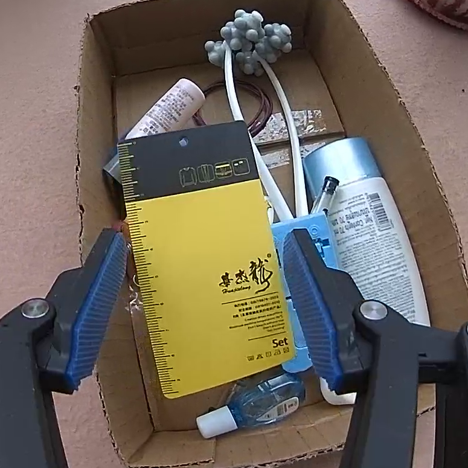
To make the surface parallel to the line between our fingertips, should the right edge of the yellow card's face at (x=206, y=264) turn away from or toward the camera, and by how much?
turn it 5 deg toward the camera

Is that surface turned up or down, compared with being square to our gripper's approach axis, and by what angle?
31 deg up

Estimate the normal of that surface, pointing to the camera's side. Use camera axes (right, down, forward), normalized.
(0.17, -0.03, -0.99)

